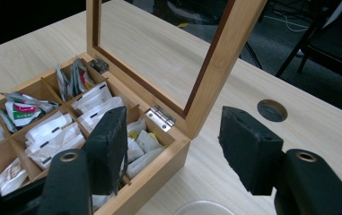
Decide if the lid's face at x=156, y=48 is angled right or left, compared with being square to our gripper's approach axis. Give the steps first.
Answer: Normal (right, down, forward): [-0.61, 0.28, -0.74]
Fingers: [-0.07, -0.31, 0.95]
Result: Left
